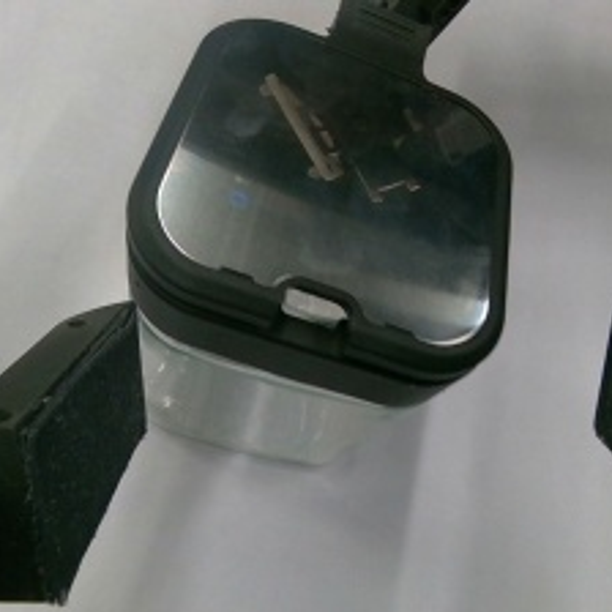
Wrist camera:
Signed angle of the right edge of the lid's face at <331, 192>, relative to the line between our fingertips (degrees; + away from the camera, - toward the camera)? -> 14
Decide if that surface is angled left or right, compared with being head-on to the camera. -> right
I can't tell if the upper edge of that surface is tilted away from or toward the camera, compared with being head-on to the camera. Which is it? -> away
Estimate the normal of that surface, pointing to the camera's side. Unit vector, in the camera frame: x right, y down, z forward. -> x=0.23, y=-0.44, z=-0.87
